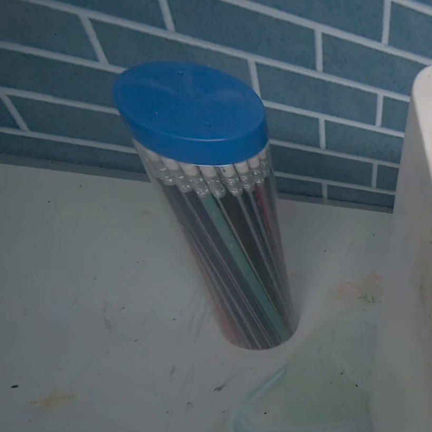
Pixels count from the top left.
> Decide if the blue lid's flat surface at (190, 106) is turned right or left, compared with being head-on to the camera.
left
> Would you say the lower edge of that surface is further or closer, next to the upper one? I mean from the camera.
closer
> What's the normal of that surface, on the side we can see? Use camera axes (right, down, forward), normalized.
(-0.19, -0.67, -0.72)
